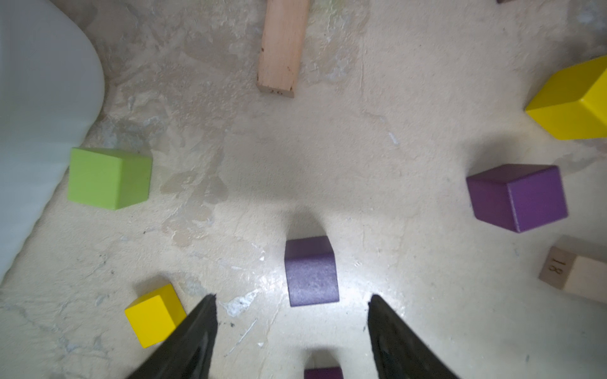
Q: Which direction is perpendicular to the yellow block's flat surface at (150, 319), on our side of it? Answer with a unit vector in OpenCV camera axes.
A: (0.04, 0.14, -0.99)
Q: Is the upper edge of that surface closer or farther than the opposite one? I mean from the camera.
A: Closer.
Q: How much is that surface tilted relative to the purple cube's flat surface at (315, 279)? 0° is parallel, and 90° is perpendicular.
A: 1 degree.
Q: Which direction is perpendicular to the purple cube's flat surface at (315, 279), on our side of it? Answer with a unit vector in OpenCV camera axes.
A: (0.03, 0.15, -0.99)
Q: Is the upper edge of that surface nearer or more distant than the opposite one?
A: Nearer.
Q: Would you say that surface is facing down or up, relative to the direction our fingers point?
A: Up.
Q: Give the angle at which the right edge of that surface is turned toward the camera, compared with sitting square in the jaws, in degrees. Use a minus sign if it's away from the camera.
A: 1
